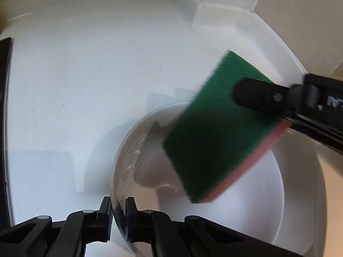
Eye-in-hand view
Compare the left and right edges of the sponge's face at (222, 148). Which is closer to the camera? Right
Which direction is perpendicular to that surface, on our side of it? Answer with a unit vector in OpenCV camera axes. x=-0.54, y=-0.04, z=-0.84
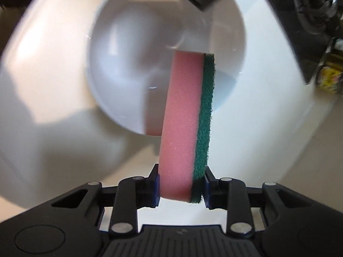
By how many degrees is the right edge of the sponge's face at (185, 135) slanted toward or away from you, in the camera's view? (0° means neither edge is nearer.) 4 degrees toward
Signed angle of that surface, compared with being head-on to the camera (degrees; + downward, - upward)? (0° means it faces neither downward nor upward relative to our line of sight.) -2
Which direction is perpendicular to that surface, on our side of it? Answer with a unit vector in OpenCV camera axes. x=-0.13, y=-0.07, z=-0.99
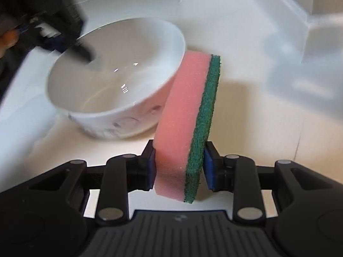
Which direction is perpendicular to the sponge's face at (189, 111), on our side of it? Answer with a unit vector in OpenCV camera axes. x=-0.09, y=-0.55, z=-0.83
